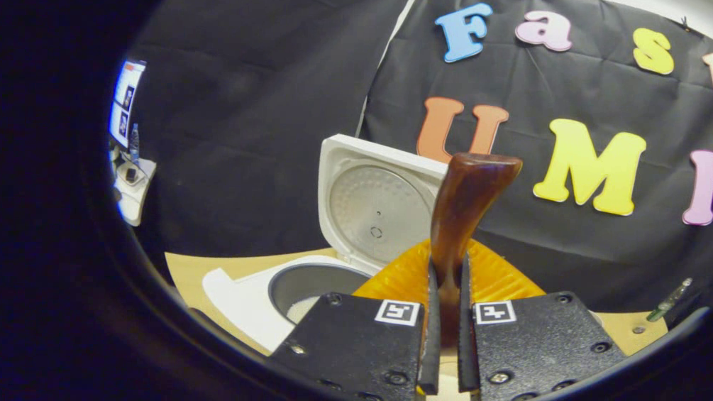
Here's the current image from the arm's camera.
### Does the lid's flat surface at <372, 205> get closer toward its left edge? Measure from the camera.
No.

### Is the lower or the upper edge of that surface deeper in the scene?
Lower.

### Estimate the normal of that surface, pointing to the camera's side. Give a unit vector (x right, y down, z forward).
(-0.53, 0.30, -0.79)

